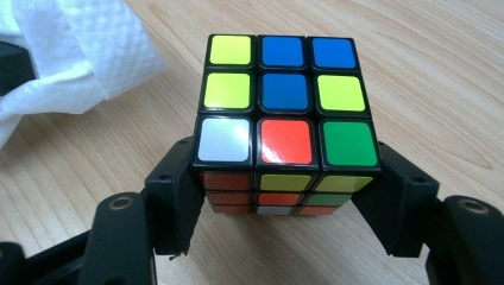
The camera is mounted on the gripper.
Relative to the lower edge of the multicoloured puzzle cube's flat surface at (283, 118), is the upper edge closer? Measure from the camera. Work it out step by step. Normal (right, down, forward): x=0.06, y=-0.43, z=-0.90
Result: Nope.
